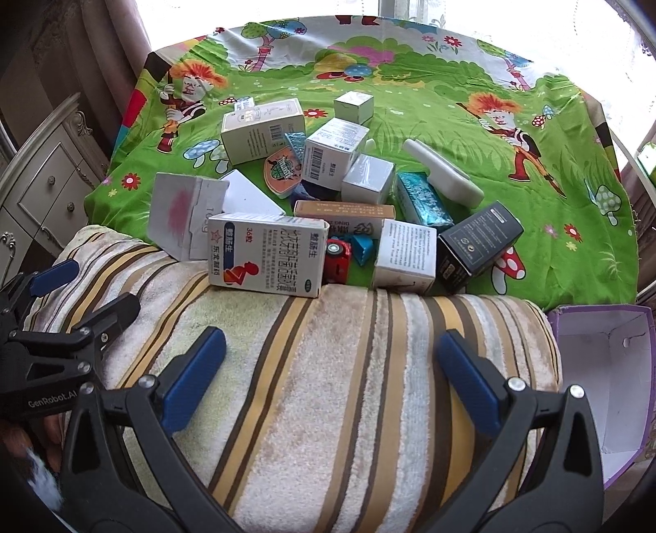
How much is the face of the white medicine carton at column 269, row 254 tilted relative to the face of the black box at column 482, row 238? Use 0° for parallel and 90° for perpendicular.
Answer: 42°
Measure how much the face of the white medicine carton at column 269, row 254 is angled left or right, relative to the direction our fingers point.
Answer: right by 1°
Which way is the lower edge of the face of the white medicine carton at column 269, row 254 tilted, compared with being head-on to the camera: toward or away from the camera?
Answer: away
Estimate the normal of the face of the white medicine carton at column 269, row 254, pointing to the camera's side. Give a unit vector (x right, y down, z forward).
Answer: (0.00, 0.25, -0.97)
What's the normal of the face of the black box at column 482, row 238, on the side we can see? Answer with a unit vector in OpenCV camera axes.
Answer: (-0.04, -0.46, -0.89)
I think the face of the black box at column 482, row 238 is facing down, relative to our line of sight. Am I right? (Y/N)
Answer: N
